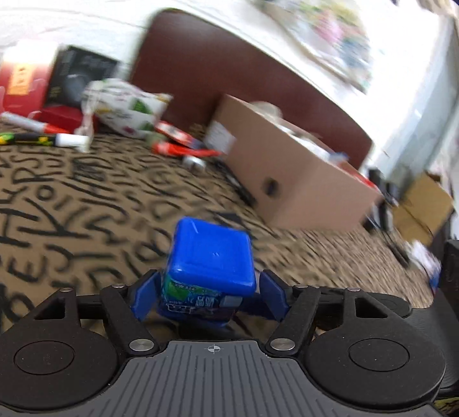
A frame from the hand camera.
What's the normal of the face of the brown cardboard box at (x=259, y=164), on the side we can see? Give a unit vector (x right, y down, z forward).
[-0.79, -0.08, -0.61]
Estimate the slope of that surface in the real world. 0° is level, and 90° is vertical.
90 deg
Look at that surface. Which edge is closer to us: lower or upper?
lower
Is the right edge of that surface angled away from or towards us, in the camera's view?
towards
